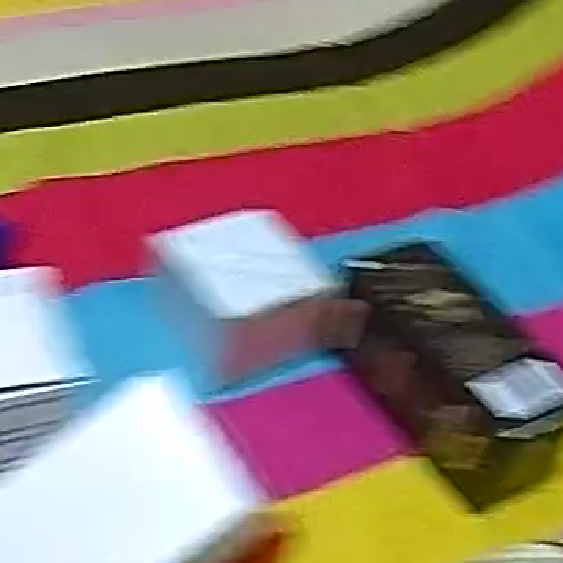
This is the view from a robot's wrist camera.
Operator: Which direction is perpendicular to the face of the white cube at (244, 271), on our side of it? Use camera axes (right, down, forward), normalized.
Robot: [0.20, -0.73, -0.65]
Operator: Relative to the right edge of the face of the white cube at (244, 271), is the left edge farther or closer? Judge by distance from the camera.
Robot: Closer
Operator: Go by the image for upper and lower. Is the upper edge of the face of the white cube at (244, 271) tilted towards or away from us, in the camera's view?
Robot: Away
